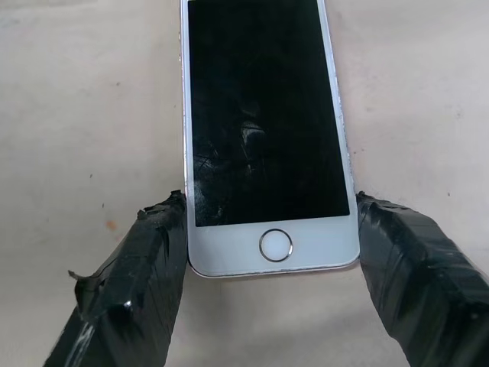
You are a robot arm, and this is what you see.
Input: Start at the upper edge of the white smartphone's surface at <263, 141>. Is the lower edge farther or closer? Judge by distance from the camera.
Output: Closer.
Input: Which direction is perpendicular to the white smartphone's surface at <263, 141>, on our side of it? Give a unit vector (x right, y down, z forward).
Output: (0.02, -0.21, -0.98)
